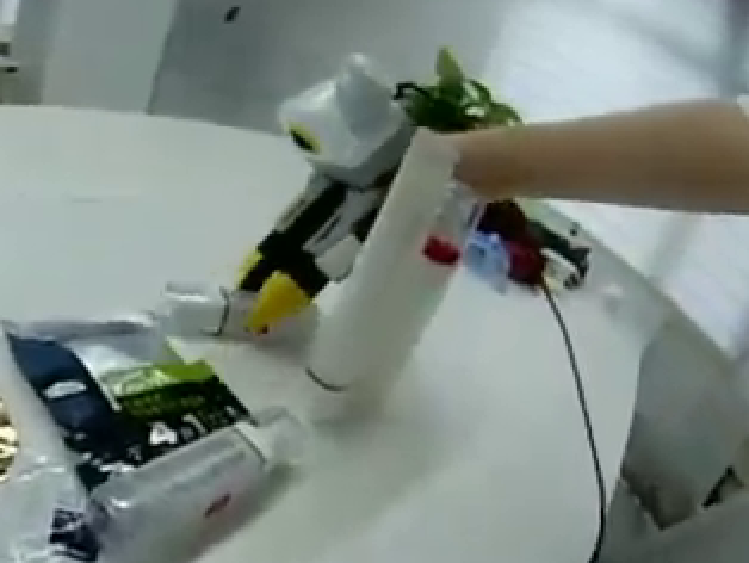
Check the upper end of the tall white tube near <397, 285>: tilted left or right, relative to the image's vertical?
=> right
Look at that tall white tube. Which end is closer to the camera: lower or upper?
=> upper
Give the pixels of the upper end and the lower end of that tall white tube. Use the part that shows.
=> <458, 145> and <325, 421>
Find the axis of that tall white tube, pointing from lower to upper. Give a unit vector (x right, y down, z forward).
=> x=0.44, y=-0.88, z=-0.20
